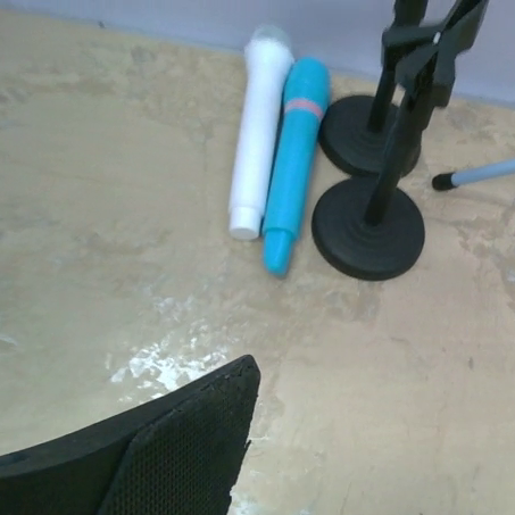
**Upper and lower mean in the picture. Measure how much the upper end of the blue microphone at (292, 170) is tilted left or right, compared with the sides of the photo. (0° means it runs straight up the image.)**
right by 10°

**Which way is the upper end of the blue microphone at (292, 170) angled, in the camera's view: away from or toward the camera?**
away from the camera

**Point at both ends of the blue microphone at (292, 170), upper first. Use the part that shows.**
(312, 58) and (273, 275)

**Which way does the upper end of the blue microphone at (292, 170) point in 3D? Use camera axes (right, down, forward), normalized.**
x=0.17, y=-0.90, z=0.39

